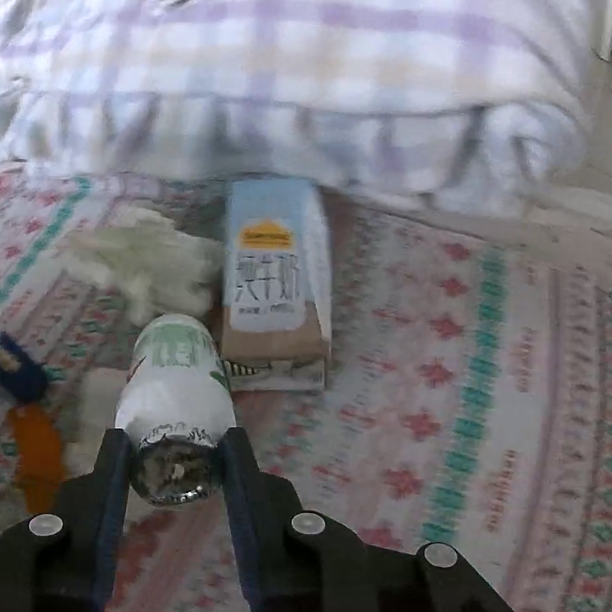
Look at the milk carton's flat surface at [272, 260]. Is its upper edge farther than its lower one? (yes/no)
yes
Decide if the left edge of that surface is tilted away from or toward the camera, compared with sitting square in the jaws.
away
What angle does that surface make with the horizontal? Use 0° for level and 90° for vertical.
4 degrees
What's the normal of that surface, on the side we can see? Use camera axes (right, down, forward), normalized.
(0.02, -0.61, -0.79)
